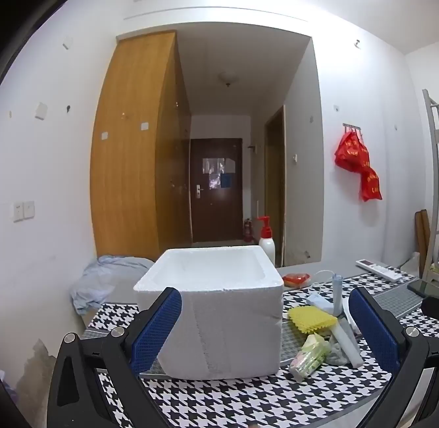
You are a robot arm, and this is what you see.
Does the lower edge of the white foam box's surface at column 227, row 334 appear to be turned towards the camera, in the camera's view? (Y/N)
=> N
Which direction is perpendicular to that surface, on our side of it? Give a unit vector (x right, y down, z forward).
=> [-0.03, 0.11, -0.99]
